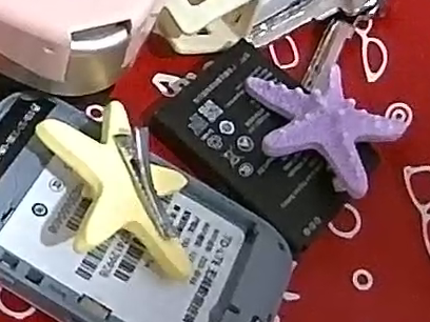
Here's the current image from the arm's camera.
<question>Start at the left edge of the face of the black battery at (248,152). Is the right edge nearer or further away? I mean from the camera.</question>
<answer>further away</answer>
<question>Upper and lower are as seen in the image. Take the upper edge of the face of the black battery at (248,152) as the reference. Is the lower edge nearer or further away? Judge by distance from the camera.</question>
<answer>nearer</answer>
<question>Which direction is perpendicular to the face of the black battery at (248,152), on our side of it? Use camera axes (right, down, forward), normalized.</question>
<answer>(0.23, -0.49, -0.84)</answer>
